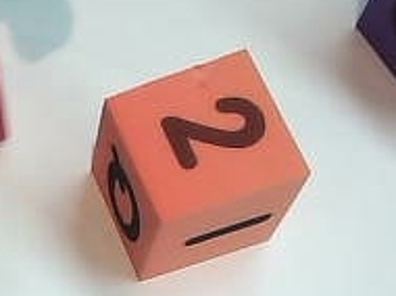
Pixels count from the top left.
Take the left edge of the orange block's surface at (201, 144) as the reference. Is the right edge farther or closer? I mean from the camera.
Farther
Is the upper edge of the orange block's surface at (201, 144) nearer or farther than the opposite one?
Farther
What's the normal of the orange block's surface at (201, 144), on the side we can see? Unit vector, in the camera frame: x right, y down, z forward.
[0.16, -0.50, -0.85]
